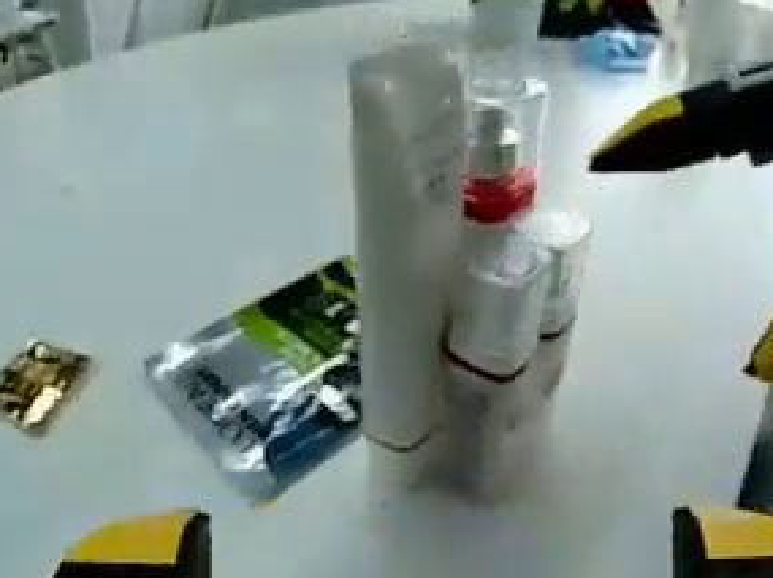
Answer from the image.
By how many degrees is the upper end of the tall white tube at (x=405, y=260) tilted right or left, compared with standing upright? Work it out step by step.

Ends: upper (x=415, y=44); lower (x=396, y=475)
Axis, lower to upper (right, down, forward): x=0.02, y=-0.84, z=-0.54
Up: x=0.00, y=-0.80, z=-0.59
Result: Right by 1 degree

